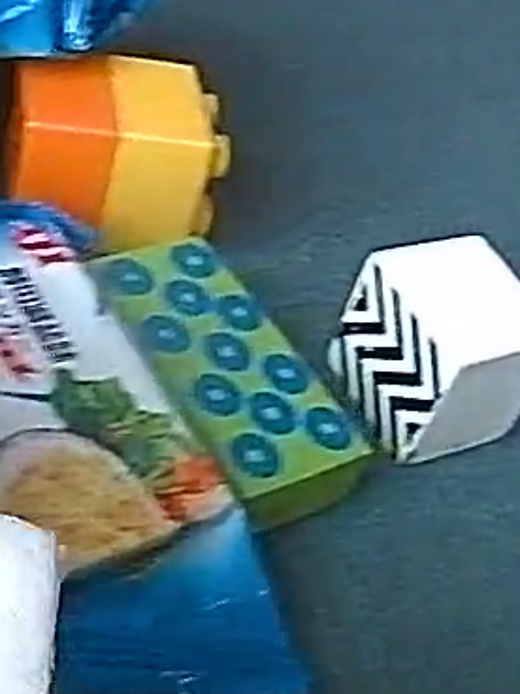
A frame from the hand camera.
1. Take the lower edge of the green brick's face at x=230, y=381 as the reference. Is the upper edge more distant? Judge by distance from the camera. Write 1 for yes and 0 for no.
1
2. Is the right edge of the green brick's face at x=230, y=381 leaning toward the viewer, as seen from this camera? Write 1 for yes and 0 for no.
0
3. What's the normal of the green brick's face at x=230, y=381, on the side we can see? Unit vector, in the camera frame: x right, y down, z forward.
(0.27, -0.69, -0.67)
